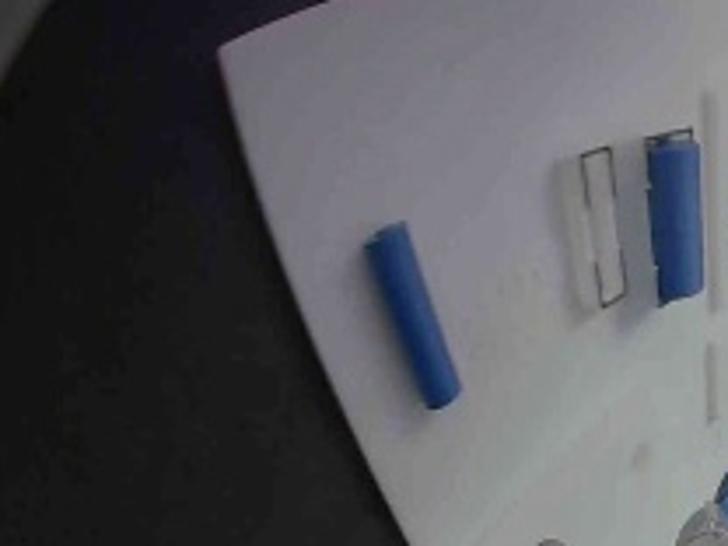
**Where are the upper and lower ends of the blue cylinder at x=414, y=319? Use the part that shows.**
x=383, y=229 and x=446, y=405

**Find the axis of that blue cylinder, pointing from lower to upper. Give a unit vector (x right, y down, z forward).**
(-0.43, -0.88, -0.21)

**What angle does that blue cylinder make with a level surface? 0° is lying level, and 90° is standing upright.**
2 deg

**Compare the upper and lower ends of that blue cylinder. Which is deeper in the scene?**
lower

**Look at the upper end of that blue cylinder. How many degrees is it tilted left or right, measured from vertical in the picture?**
left by 20 deg

